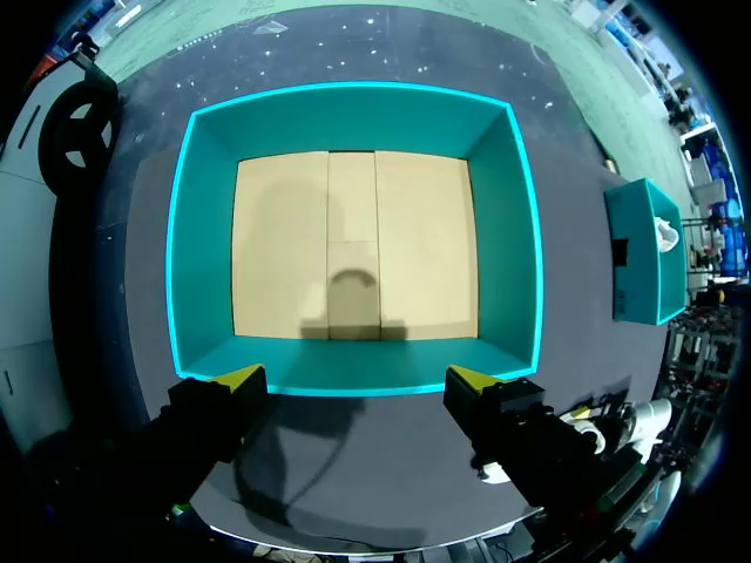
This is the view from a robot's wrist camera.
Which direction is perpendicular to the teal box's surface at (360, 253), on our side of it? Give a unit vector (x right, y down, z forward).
(0.07, 0.02, -1.00)
